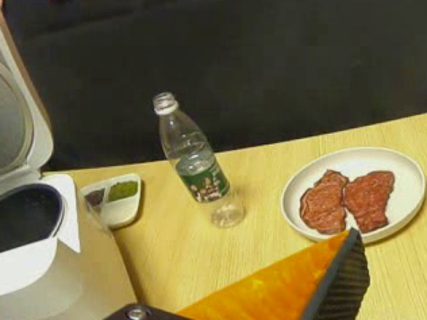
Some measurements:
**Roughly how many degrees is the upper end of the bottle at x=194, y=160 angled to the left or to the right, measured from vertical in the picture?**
left by 30 degrees

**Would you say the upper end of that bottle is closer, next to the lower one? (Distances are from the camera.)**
yes

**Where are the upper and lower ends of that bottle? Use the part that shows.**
x=160, y=93 and x=234, y=224

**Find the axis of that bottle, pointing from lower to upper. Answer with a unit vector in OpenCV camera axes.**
(-0.41, -0.83, -0.38)

